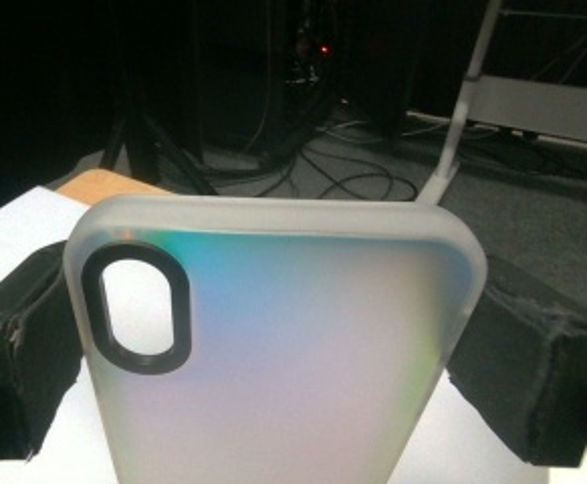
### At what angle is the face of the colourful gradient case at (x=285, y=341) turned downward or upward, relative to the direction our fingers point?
downward by 12 deg

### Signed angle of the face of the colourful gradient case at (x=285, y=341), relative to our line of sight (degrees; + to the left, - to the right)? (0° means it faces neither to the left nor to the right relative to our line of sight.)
-7

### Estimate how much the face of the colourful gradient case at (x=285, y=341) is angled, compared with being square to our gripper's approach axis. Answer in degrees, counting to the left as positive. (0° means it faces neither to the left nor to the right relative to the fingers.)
2

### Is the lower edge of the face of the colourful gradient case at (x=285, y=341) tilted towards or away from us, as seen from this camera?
away from us

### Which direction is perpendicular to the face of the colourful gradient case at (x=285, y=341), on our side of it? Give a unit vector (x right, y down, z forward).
[0.12, 0.50, -0.86]

